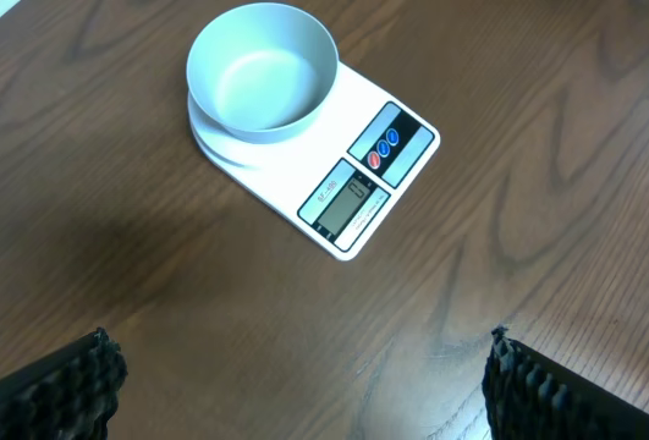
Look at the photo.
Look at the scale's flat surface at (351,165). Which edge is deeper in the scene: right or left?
right

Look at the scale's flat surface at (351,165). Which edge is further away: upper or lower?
upper

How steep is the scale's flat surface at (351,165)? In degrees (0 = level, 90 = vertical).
7 deg

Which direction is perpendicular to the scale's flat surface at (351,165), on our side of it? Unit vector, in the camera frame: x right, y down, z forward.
[0.12, -0.22, -0.97]

